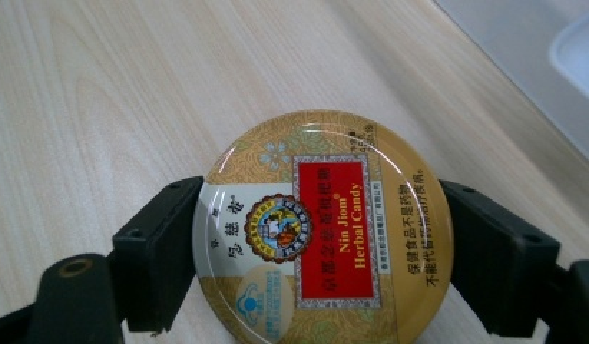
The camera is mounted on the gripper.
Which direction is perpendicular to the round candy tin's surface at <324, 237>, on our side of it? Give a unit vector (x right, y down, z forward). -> x=0.01, y=-0.22, z=-0.98
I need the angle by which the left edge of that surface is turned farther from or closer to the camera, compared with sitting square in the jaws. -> farther from the camera by 2 degrees
